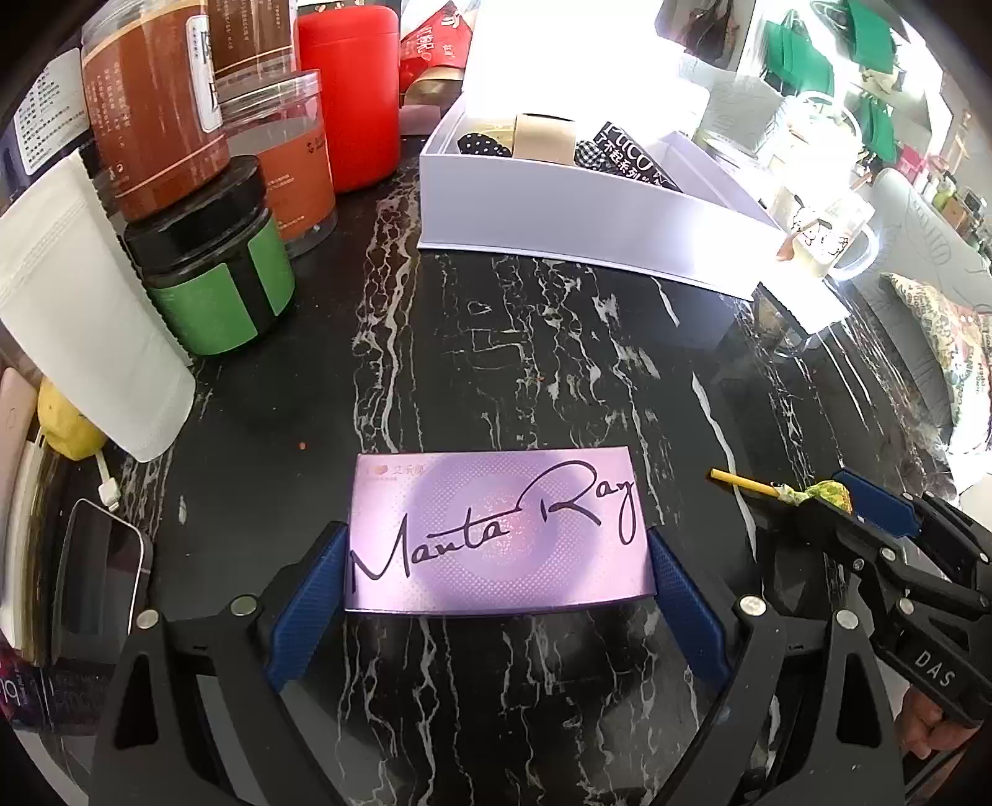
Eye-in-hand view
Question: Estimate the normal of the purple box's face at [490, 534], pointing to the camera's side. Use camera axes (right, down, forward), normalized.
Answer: x=0.02, y=-0.56, z=-0.83

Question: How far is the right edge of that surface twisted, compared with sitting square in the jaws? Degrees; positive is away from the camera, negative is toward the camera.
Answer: 0

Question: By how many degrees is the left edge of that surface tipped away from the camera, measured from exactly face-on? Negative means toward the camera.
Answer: 0

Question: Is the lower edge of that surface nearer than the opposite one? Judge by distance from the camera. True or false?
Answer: true

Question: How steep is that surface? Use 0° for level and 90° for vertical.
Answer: 4°

